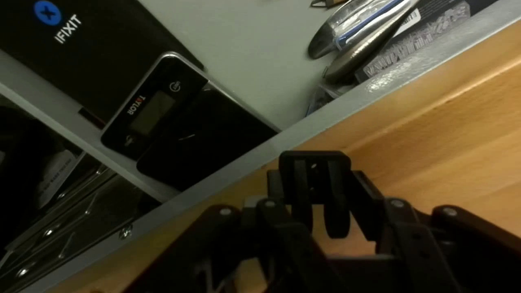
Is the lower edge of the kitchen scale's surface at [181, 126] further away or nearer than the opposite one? Further away.
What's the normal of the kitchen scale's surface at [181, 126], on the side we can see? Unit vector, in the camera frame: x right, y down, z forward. x=0.08, y=0.57, z=-0.81
